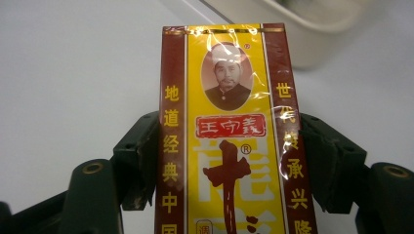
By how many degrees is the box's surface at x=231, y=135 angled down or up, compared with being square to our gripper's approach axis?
32 degrees up

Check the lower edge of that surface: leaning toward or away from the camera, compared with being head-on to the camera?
toward the camera

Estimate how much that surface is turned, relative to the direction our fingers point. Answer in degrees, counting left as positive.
5

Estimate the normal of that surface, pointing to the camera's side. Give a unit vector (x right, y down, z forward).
x=-0.06, y=-0.24, z=-0.97

